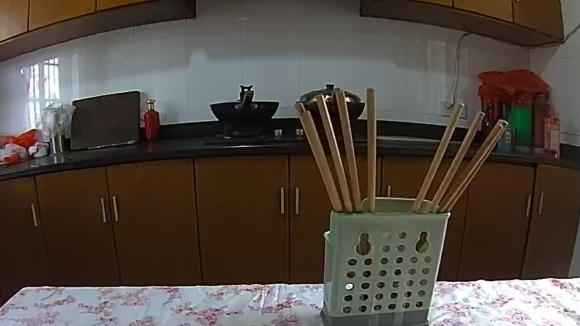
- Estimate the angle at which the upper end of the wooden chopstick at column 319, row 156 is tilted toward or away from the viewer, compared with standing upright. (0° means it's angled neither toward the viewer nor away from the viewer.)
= 25 degrees toward the viewer
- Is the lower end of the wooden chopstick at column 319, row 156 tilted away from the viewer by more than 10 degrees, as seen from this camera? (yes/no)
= yes
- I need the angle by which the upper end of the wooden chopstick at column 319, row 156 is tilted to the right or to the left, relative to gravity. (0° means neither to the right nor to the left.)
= 19 degrees to the left
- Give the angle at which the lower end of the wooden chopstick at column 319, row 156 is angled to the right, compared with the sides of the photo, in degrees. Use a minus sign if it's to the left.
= 20
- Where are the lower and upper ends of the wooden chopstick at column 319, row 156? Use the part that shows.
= column 338, row 211 and column 299, row 101
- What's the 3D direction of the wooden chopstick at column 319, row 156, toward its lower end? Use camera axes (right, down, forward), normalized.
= [0.33, 0.82, 0.48]
